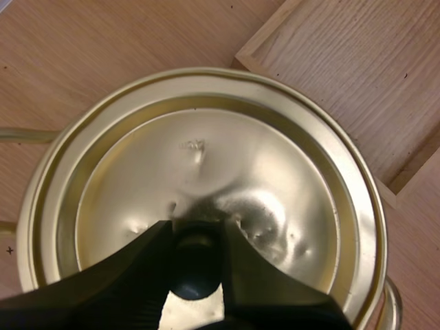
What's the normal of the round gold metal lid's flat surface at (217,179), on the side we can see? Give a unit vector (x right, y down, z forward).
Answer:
(-0.02, 0.10, -0.99)
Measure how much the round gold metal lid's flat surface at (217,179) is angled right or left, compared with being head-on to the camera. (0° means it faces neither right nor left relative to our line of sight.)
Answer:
left by 2°
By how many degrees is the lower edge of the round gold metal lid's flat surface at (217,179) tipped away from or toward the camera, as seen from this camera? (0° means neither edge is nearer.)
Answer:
away by 9°
